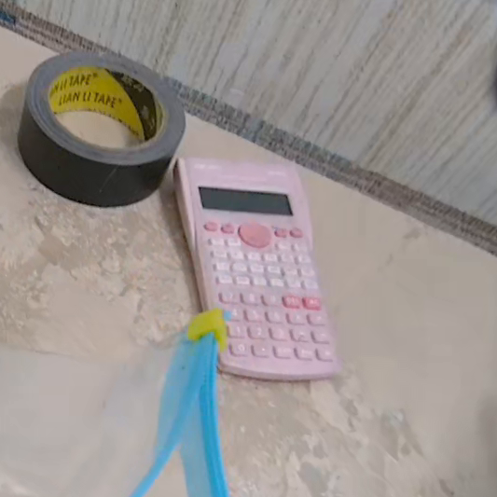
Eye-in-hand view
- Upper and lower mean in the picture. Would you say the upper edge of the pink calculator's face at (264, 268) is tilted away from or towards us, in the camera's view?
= away
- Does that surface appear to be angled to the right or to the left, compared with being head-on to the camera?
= right
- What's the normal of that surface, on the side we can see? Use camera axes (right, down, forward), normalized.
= [0.44, -0.66, -0.61]
